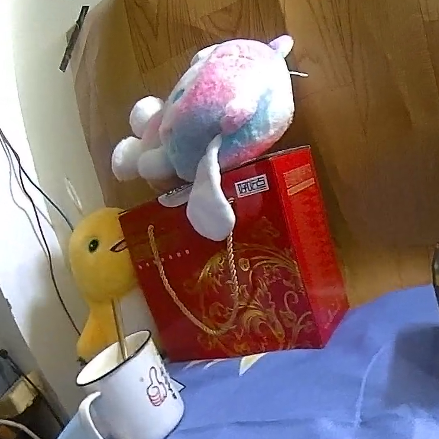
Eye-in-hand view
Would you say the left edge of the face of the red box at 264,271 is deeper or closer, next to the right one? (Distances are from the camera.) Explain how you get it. Normal (right, down, forward): (-0.49, 0.24, -0.84)
Result: Deeper
